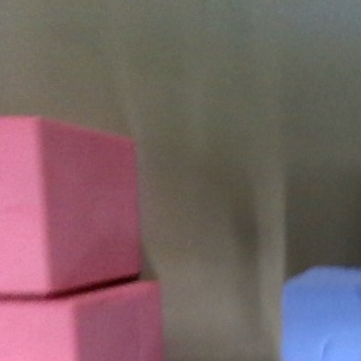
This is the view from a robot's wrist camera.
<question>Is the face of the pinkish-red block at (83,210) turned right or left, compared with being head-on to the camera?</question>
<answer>Right.</answer>
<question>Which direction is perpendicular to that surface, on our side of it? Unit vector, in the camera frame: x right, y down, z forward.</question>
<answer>x=0.92, y=-0.06, z=-0.39</answer>
